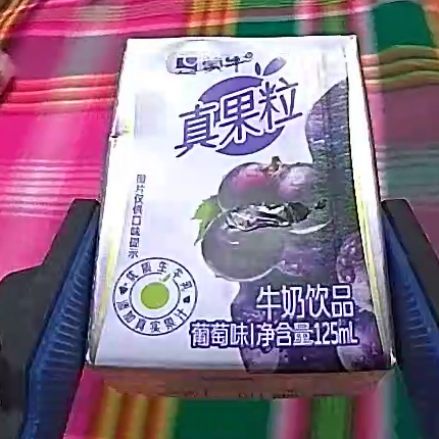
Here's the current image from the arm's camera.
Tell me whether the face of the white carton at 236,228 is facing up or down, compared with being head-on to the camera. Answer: up
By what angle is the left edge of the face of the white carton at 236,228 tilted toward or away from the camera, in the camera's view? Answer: away from the camera by 3°
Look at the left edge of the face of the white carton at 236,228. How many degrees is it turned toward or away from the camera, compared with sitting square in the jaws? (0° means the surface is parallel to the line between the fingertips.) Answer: away from the camera by 3°
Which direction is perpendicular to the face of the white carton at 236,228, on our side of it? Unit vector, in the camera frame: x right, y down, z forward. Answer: [-0.06, -0.42, -0.90]
